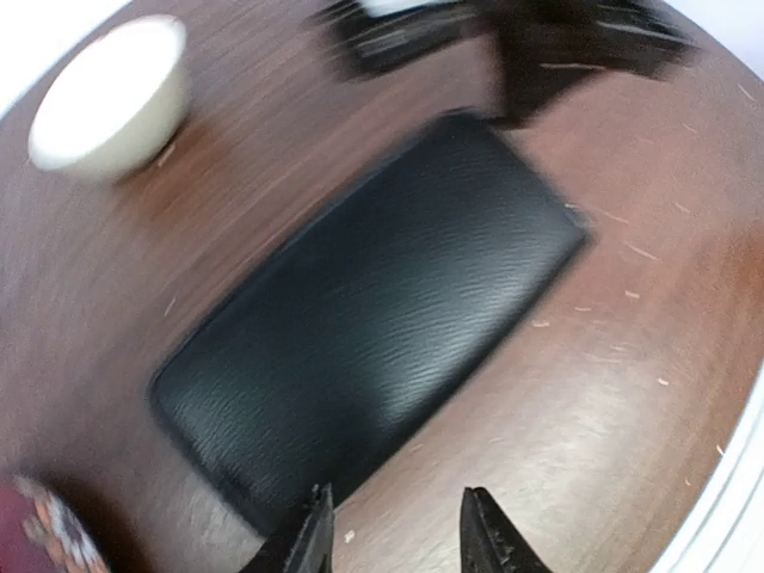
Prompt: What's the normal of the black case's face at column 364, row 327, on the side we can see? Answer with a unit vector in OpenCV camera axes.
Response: (-0.02, -0.26, -0.97)

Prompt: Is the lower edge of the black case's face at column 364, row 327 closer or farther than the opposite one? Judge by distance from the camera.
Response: Closer

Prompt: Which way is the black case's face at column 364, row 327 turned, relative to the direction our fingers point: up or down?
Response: Up

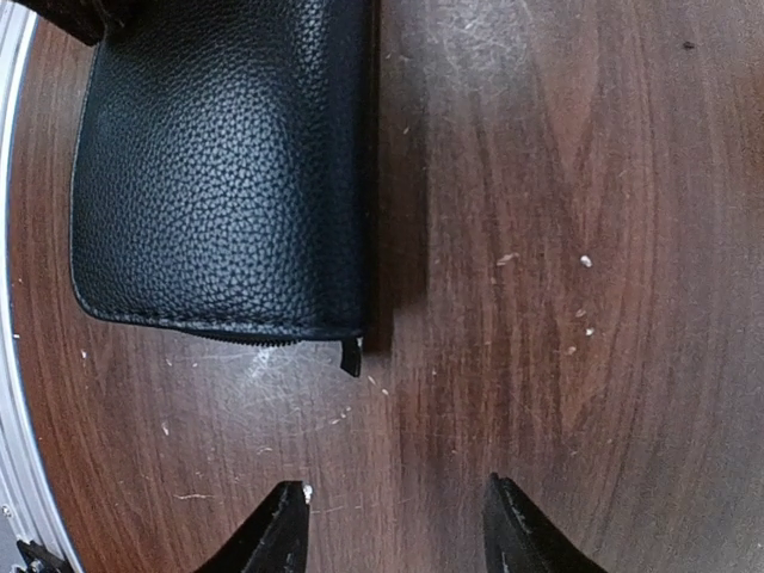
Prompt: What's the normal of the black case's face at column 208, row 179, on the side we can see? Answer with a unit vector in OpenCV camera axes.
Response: (-0.16, 0.09, -0.98)

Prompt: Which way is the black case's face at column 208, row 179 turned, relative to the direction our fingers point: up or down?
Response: Up

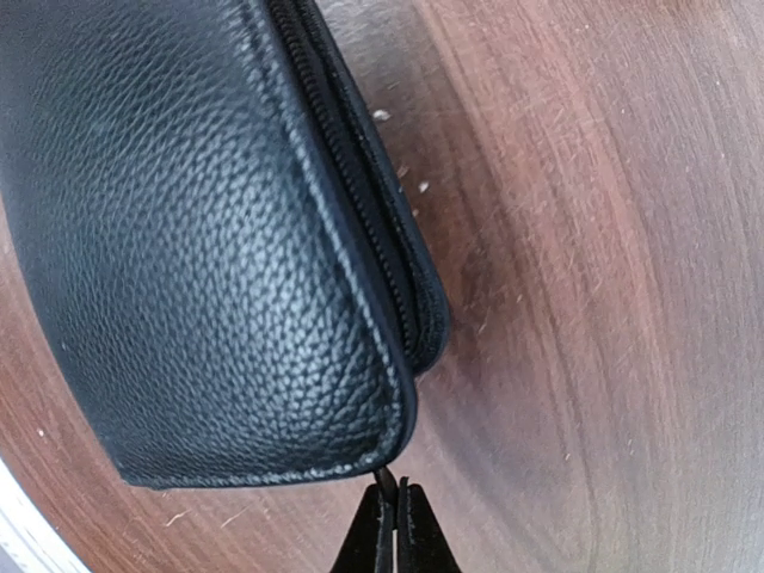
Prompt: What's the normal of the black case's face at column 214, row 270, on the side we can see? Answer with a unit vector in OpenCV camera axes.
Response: (-0.18, 0.21, -0.96)

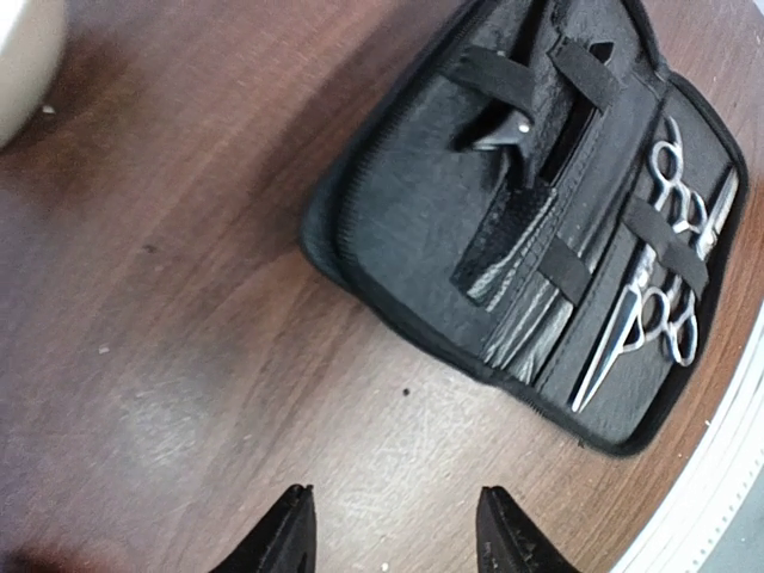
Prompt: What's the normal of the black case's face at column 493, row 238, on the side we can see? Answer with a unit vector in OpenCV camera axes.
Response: (0.24, 0.11, -0.97)

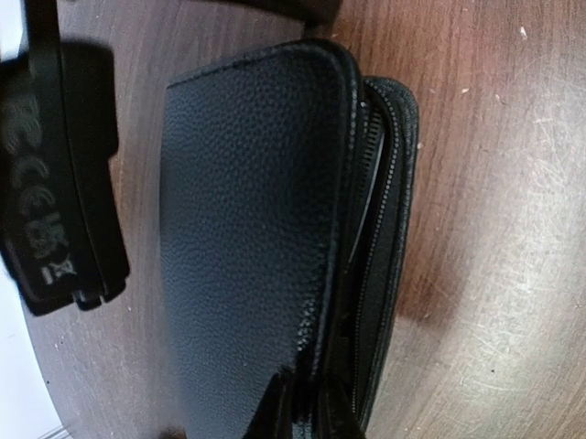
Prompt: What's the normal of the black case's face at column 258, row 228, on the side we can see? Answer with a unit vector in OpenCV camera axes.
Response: (-0.69, 0.07, -0.72)

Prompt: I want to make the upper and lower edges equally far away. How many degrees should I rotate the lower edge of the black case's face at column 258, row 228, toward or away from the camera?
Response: Turn it toward the camera by 8 degrees

